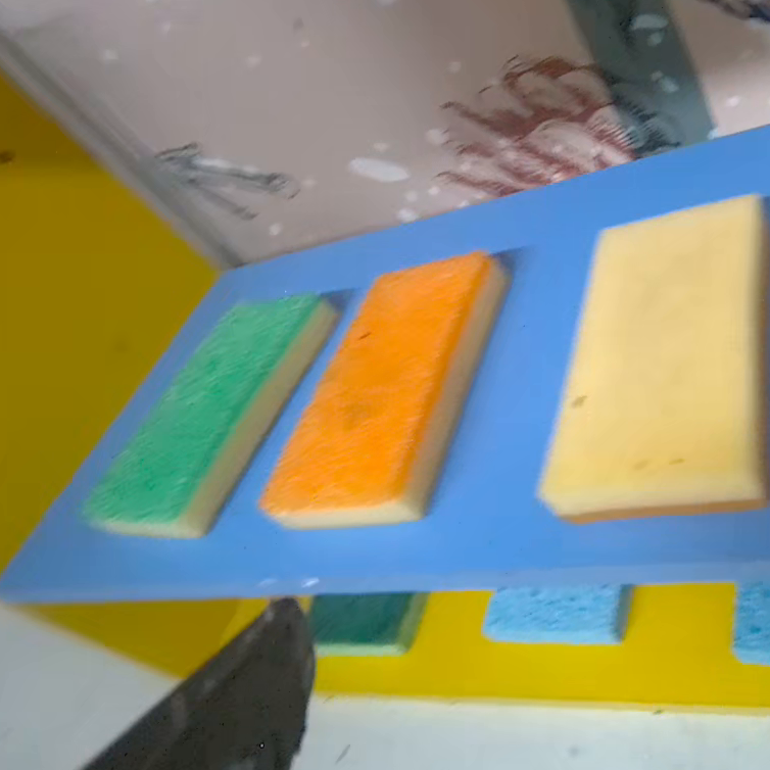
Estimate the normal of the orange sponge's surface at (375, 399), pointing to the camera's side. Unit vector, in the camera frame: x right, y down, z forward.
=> [-0.60, -0.57, -0.56]
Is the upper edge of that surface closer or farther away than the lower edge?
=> farther away
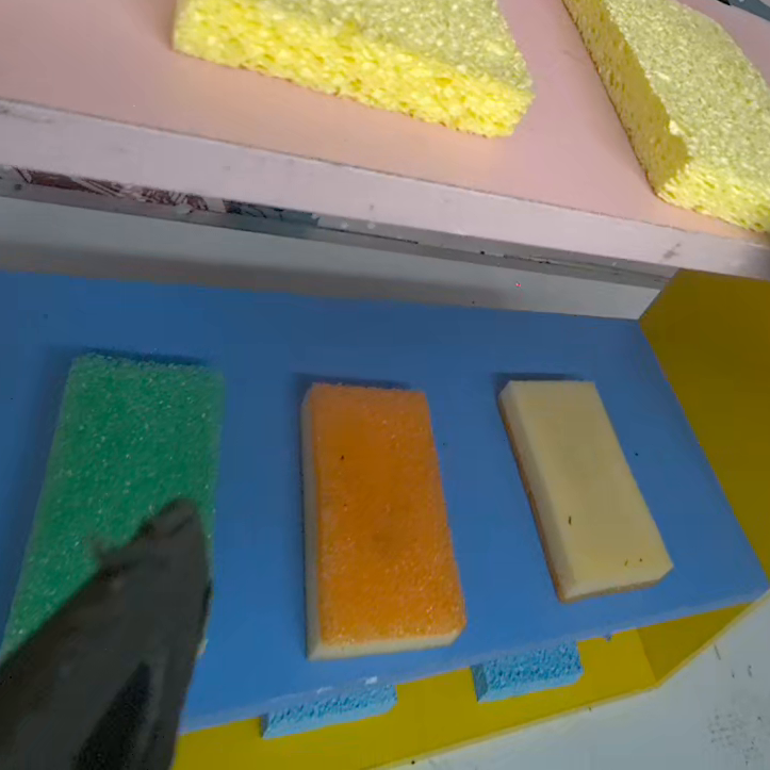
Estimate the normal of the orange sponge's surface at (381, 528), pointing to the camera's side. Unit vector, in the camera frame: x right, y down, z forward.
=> [0.35, -0.55, -0.76]
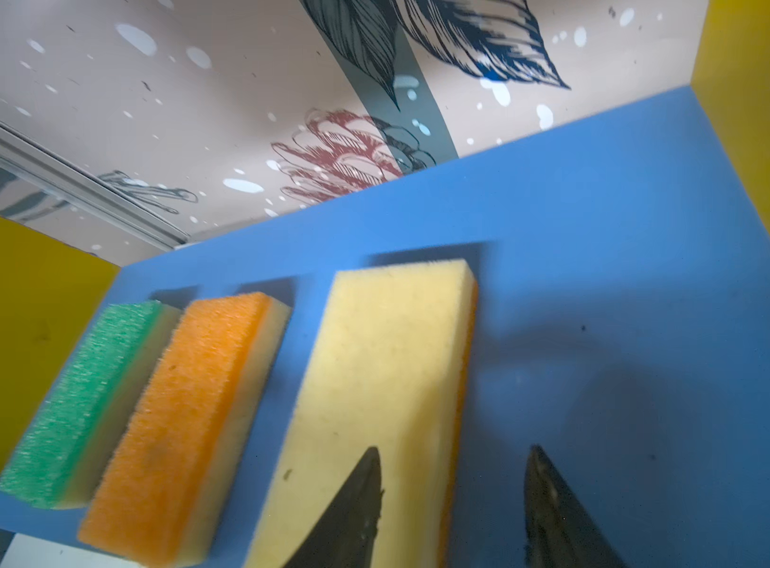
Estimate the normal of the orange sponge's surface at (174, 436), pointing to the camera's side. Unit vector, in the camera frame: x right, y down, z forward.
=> [-0.53, -0.45, -0.72]
